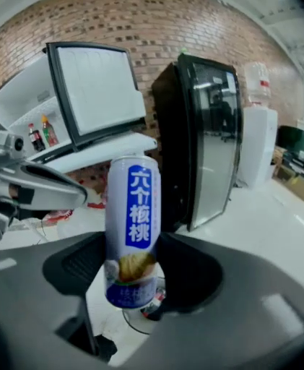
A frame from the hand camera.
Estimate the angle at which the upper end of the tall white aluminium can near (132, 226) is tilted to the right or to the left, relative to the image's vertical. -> 6° right.
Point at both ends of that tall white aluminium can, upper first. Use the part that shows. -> (138, 155) and (122, 307)
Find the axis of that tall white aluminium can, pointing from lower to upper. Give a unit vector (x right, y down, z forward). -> x=0.06, y=-0.98, z=0.19
